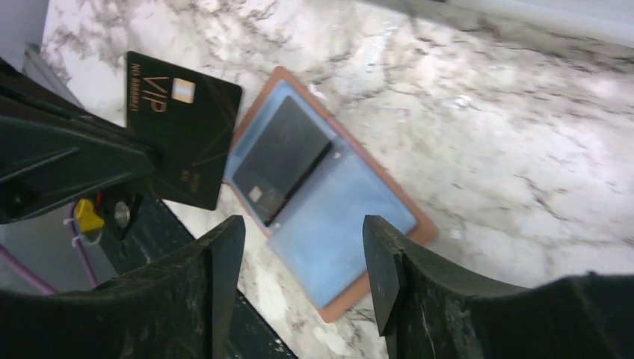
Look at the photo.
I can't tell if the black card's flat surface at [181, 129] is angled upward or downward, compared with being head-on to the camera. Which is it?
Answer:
down
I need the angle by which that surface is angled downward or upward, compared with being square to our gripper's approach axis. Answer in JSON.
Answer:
{"direction": "up", "degrees": 13}
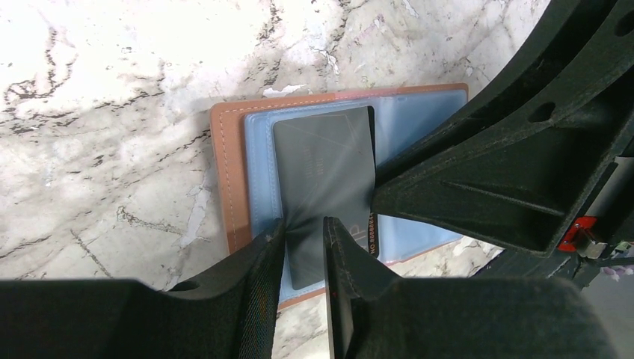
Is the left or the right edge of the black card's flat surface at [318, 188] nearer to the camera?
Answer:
left
